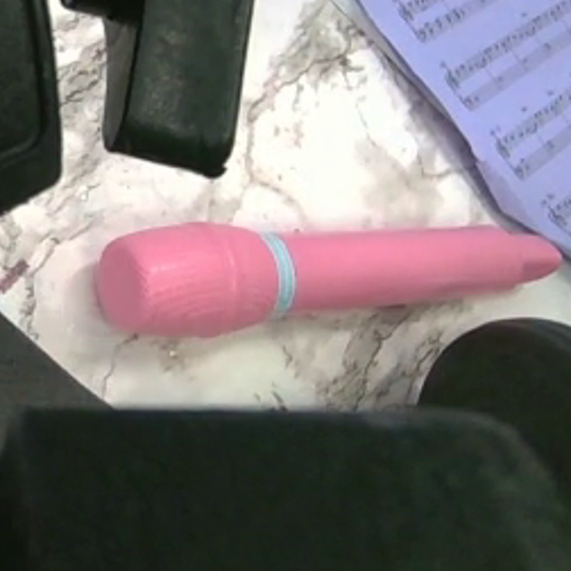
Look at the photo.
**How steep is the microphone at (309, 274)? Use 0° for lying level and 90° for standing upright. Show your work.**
Ends: right (561, 256); left (96, 289)
Axis, left to right (right, down, forward): (0.72, -0.08, 0.69)
Up: (0.61, -0.21, -0.77)
Result: 5°.

